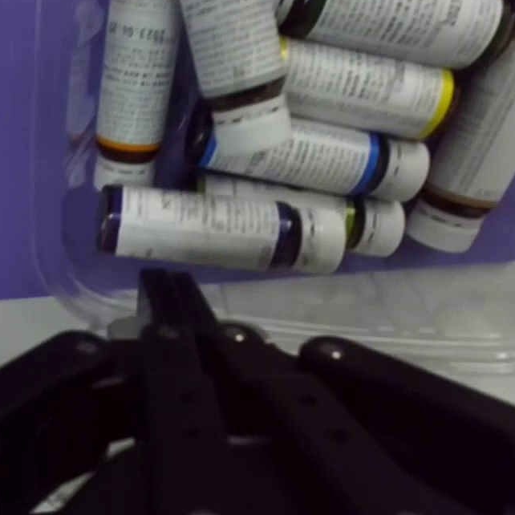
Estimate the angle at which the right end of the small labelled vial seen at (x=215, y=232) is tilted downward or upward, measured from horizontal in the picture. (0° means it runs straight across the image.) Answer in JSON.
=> {"direction": "down", "degrees": 8}
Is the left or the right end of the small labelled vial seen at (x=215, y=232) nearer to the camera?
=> the left end
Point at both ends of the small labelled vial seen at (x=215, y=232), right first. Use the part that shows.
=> (x=344, y=250) and (x=99, y=216)
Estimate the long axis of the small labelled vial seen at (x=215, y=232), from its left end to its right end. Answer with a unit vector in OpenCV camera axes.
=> (0.90, 0.12, 0.43)
